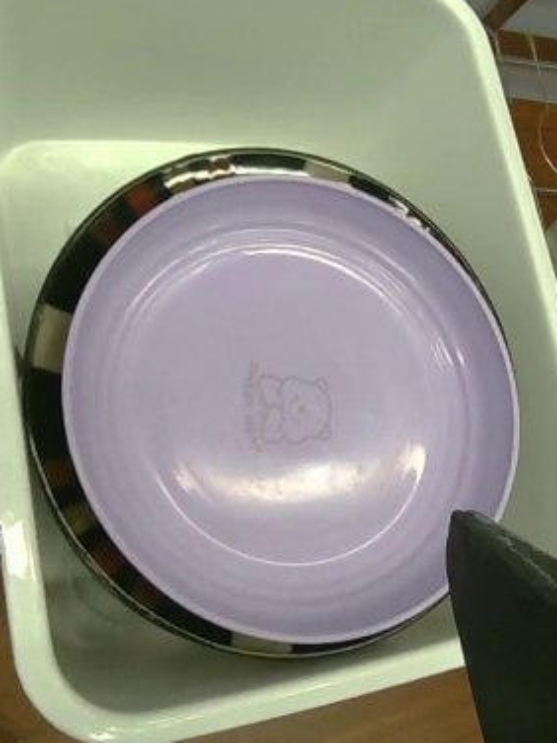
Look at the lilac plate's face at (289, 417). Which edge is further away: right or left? the right edge
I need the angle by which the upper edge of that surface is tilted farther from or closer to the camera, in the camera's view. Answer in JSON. {"direction": "farther", "degrees": 11}
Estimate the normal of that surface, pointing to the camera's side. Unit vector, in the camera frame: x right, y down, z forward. (0.29, -0.25, -0.93)
